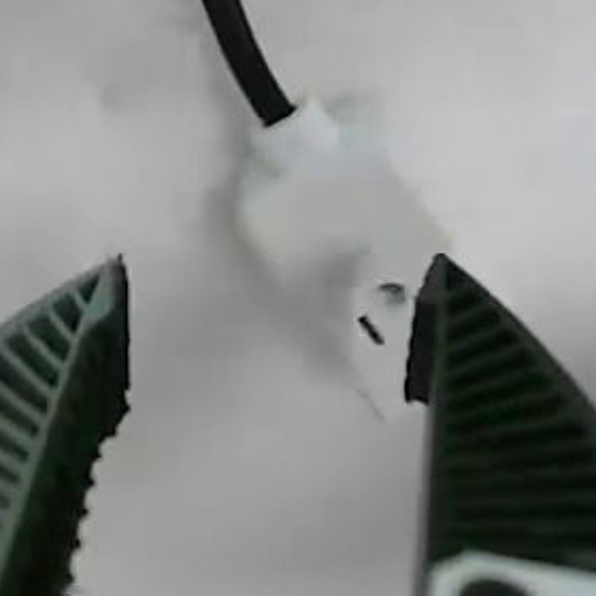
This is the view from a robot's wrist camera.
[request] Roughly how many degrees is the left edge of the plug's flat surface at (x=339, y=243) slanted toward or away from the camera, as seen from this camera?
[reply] 6 deg toward
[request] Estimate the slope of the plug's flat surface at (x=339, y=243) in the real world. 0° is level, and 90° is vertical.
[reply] 1 deg
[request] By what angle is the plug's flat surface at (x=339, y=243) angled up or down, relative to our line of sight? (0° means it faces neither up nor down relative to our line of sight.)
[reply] 42 deg down
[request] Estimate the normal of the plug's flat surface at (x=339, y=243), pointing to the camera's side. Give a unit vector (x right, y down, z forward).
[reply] [0.04, 0.70, -0.71]
